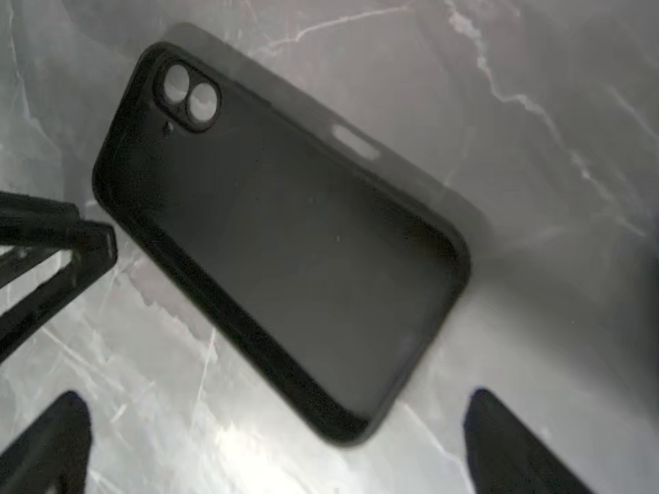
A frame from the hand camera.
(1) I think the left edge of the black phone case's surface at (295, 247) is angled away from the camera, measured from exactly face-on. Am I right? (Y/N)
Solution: Y
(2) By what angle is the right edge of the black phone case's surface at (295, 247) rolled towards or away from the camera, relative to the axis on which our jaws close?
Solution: Towards by 28°
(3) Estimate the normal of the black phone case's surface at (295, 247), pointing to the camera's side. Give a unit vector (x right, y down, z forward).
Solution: x=-0.35, y=0.02, z=-0.94
